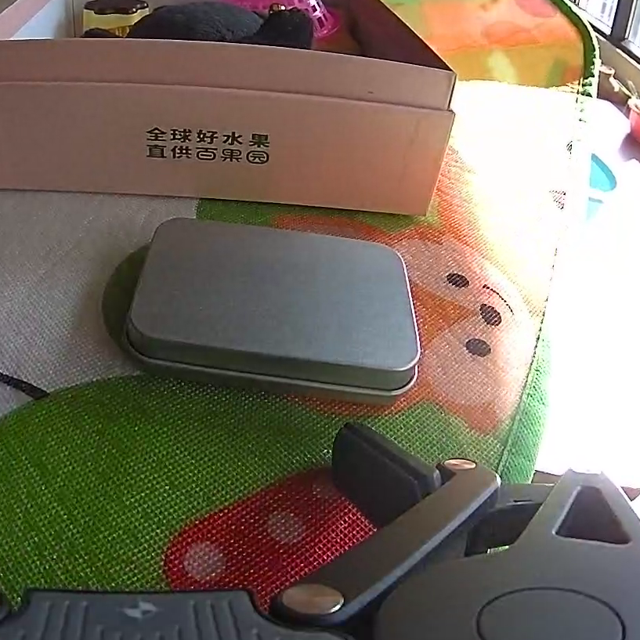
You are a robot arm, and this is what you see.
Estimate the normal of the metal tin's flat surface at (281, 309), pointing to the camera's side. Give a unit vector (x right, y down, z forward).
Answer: (0.19, -0.69, -0.70)
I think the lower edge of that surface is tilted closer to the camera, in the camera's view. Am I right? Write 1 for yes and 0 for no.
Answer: 1
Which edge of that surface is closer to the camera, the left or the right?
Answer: Left.
